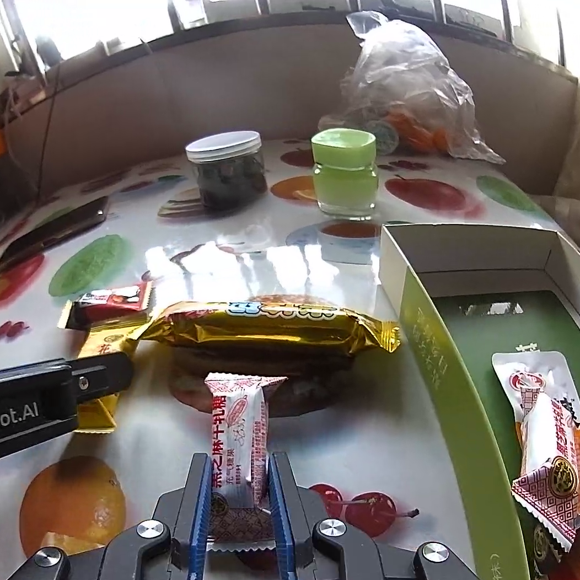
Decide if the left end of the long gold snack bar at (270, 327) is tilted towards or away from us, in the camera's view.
away
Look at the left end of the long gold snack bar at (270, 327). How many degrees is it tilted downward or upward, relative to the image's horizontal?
up by 4 degrees
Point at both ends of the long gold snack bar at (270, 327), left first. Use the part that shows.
(140, 321) and (399, 339)
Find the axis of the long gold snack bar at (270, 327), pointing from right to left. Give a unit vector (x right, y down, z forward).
[-0.98, -0.04, 0.17]
